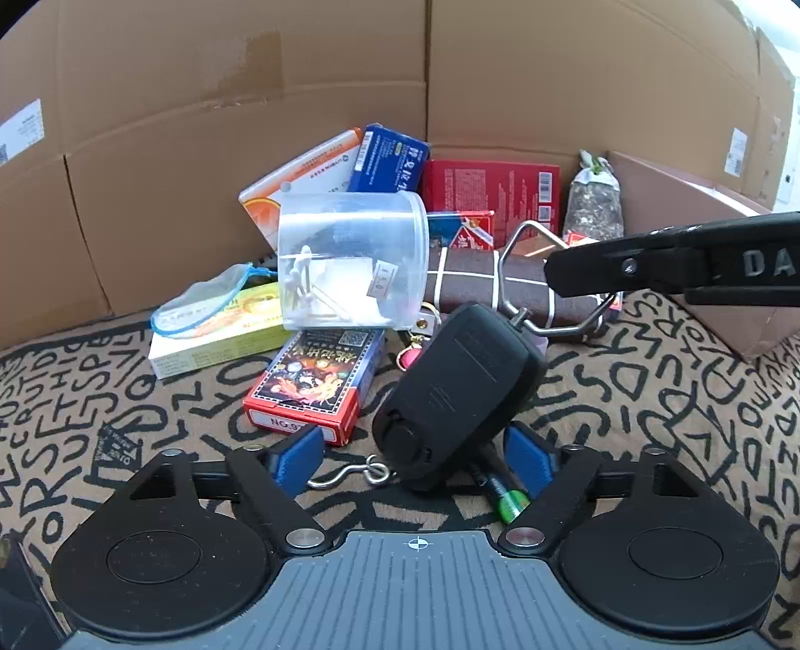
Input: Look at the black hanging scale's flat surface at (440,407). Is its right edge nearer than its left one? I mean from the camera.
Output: Yes
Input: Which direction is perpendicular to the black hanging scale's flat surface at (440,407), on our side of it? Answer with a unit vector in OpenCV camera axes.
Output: [-0.65, 0.03, -0.76]
